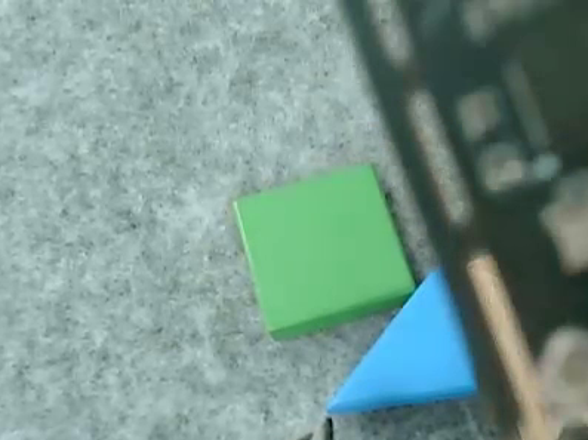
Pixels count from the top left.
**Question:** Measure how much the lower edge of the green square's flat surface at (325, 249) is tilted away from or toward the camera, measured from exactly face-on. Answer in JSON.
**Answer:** {"direction": "toward", "degrees": 22}

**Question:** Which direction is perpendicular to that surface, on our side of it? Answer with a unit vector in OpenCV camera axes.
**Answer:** (-0.10, -0.41, -0.91)

